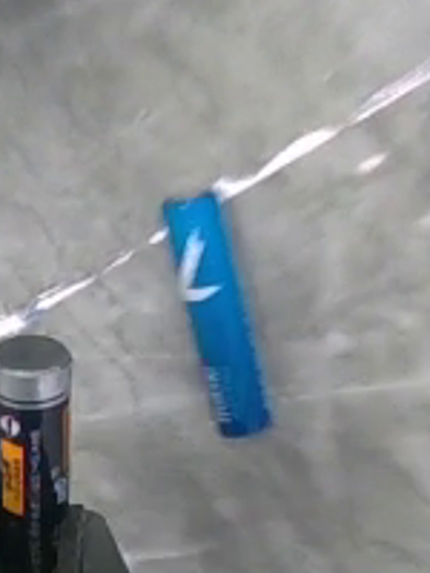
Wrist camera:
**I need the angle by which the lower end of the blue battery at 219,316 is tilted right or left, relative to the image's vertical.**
Right by 13°

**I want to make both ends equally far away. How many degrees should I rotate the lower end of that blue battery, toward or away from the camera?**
Turn it toward the camera by 16°

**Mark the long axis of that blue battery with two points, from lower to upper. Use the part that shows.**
247,435 and 191,195

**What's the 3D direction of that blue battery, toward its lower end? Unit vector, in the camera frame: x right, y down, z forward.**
x=0.22, y=0.94, z=0.25

